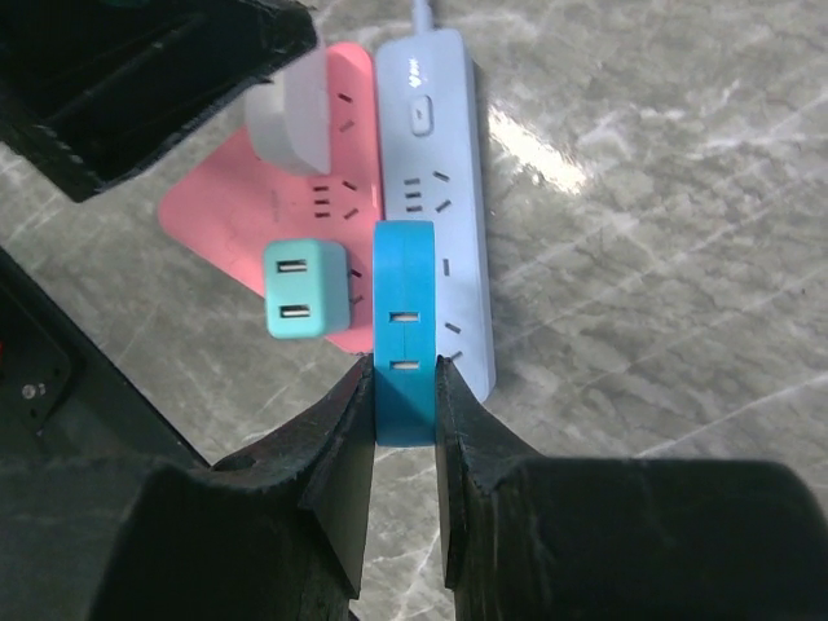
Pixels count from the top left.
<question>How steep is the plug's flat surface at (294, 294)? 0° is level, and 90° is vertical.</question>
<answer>10°</answer>
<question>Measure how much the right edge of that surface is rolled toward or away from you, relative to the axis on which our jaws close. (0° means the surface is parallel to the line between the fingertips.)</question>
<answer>Toward by 7°</answer>
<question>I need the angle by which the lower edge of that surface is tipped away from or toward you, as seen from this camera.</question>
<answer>Away by 2°</answer>
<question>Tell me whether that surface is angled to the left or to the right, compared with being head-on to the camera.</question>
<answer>Left</answer>
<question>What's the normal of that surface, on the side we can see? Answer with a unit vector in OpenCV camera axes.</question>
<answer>x=-0.16, y=0.05, z=-0.99</answer>
